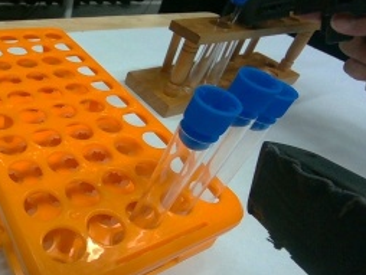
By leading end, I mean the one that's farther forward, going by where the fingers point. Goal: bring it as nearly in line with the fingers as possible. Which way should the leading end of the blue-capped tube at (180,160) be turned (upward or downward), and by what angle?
turn it 62° up
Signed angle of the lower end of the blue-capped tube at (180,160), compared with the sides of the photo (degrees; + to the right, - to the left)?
-31
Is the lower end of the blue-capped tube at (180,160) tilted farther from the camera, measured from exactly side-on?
yes
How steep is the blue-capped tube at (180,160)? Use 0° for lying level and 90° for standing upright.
86°
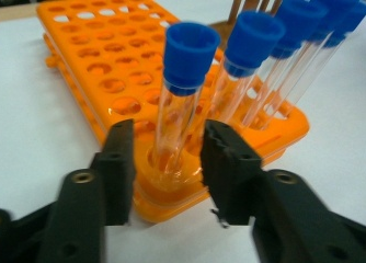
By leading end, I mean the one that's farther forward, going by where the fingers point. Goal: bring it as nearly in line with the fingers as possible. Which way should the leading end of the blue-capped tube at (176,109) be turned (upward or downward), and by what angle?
turn it 57° up
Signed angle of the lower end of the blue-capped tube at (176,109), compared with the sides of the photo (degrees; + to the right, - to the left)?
-12
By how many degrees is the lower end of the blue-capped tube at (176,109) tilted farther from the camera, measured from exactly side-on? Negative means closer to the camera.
51
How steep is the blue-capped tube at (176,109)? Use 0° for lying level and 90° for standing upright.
88°
